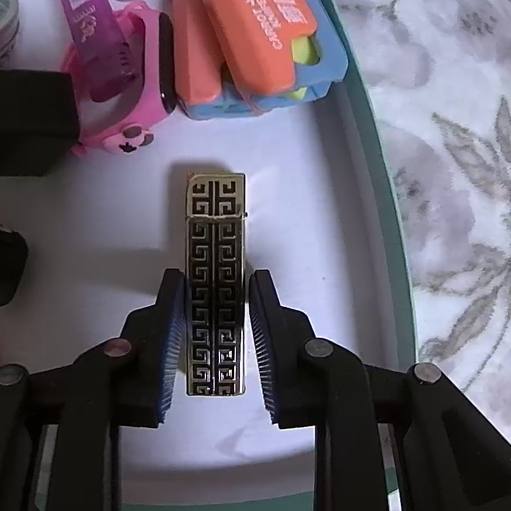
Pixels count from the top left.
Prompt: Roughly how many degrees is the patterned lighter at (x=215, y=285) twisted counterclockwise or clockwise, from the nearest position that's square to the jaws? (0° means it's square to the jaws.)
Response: 1° clockwise.

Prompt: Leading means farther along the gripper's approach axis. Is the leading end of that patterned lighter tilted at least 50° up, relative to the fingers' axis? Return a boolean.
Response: True

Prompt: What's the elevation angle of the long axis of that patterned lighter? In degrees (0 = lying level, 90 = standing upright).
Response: 1°.

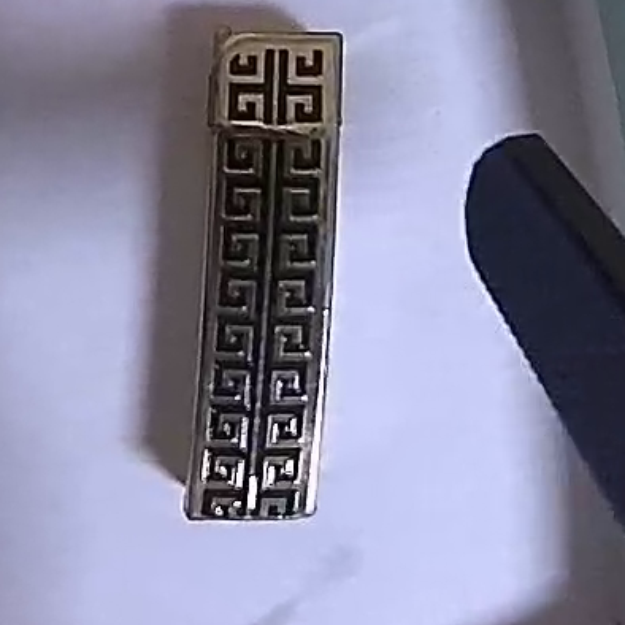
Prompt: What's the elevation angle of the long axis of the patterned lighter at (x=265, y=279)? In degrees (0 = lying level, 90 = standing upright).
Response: 0°.

